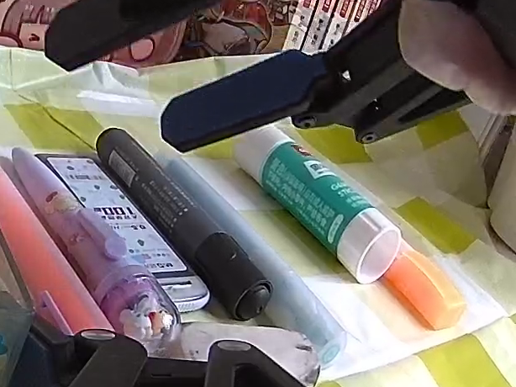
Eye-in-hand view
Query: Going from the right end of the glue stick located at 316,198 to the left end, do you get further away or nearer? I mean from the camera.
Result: Further away.
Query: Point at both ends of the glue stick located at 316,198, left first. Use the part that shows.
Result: 241,131 and 387,269
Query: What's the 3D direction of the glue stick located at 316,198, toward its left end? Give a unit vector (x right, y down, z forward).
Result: x=-0.56, y=-0.51, z=0.65
